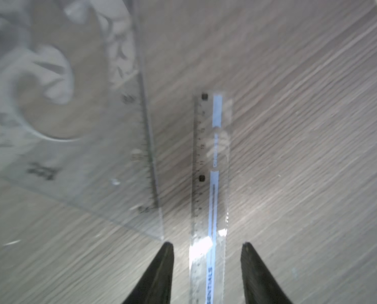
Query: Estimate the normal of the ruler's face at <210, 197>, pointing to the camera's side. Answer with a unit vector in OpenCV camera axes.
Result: x=-0.05, y=0.12, z=-0.99
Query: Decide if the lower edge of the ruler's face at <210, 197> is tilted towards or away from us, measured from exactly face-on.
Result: away
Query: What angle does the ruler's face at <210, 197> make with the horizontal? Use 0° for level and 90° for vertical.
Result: 0 deg
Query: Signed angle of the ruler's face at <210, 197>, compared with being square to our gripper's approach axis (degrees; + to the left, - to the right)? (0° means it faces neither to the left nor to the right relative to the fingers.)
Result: -6
